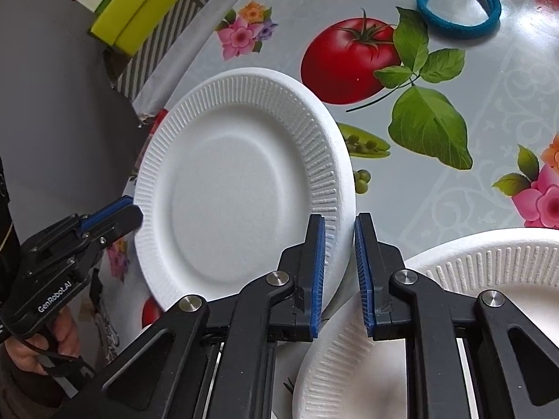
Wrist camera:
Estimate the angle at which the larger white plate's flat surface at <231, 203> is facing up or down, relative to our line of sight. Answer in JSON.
{"direction": "up", "degrees": 7}
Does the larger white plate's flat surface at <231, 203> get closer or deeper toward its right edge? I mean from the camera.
closer
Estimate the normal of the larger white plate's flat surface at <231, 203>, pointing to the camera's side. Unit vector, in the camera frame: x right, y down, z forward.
[-0.51, -0.07, -0.86]
